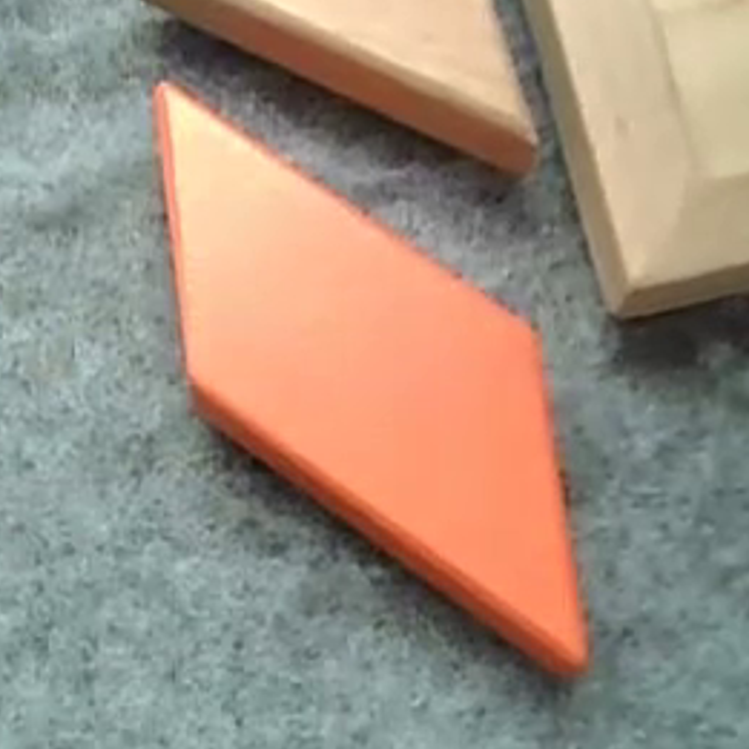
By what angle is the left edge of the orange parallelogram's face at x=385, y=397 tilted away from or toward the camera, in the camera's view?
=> toward by 5 deg
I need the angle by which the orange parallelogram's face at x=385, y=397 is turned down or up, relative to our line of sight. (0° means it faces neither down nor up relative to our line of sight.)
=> up by 19 deg
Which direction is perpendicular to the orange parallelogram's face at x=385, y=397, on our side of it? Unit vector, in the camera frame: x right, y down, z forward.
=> (0.08, -0.34, -0.94)
